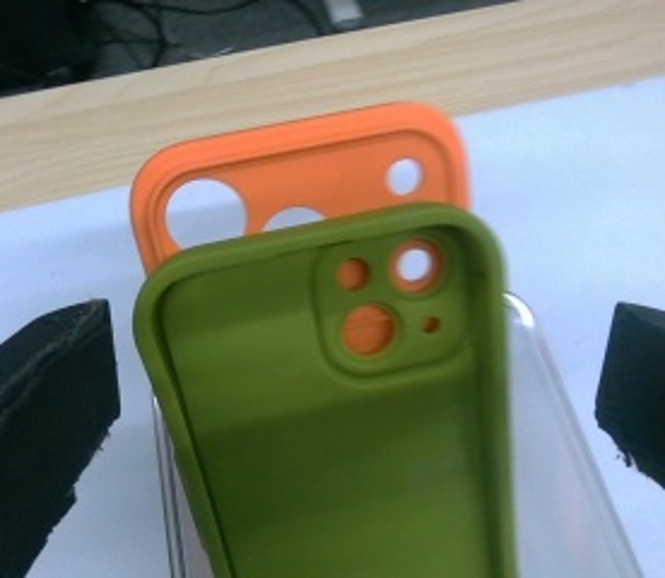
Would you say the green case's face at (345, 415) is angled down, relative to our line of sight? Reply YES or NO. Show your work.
Normal (right, down, forward): (0.14, 0.26, -0.95)
Result: YES
